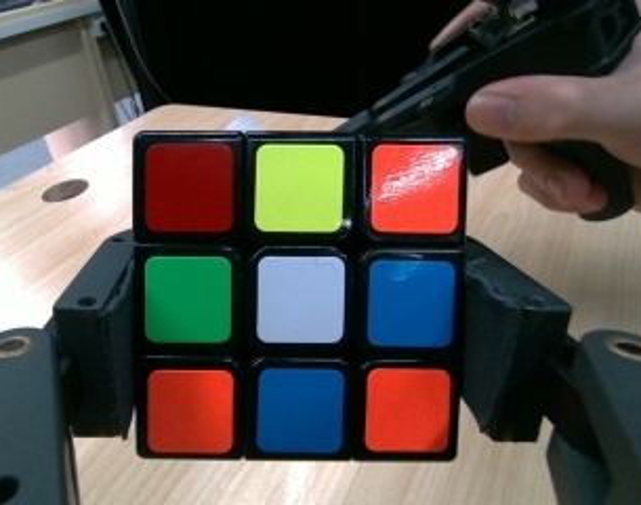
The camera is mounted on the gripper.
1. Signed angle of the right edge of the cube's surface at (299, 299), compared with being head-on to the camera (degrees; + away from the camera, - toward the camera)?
6
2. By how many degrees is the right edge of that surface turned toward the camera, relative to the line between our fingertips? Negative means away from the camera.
2
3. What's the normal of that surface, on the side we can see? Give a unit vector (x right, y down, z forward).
x=0.15, y=0.04, z=-0.99
